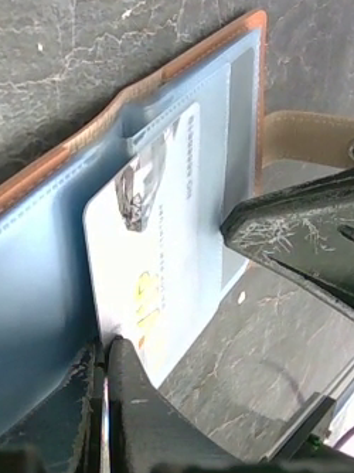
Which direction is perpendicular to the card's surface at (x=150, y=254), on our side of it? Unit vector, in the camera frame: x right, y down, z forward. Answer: x=0.88, y=0.25, z=-0.40
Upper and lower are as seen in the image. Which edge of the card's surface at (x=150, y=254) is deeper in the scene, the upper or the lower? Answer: Lower
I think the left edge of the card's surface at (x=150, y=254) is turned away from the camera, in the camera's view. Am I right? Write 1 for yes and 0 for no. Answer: 0
